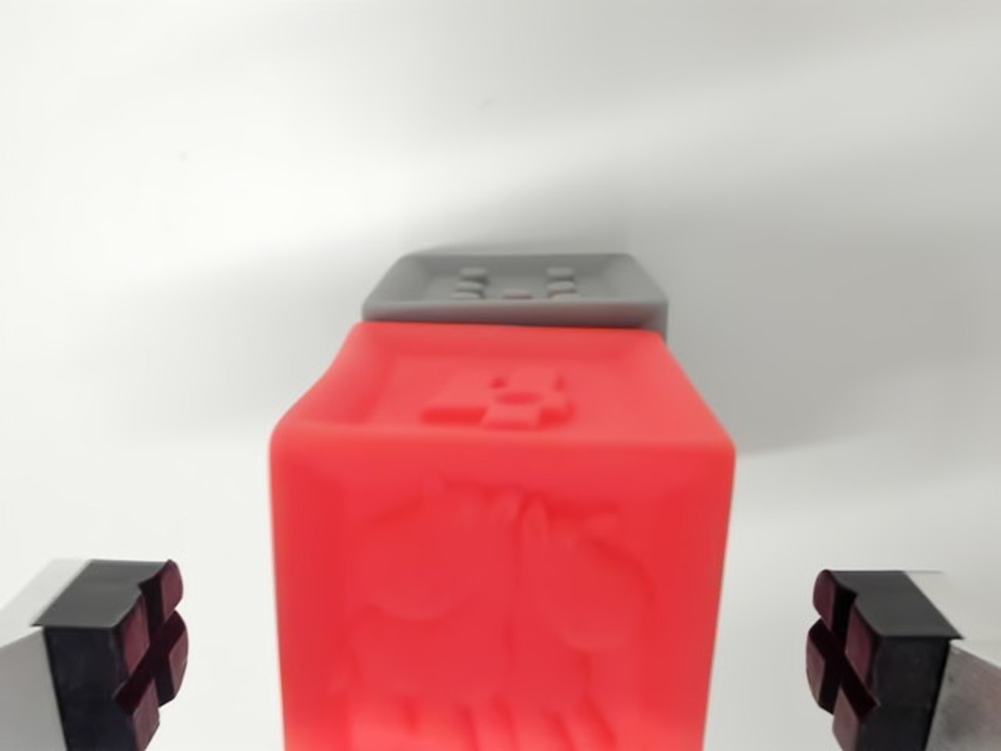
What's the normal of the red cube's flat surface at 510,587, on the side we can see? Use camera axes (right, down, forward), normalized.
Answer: (-0.01, 0.25, -0.97)
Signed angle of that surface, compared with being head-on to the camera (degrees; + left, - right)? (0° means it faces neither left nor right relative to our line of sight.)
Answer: 0
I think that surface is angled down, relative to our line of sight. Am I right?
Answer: Yes
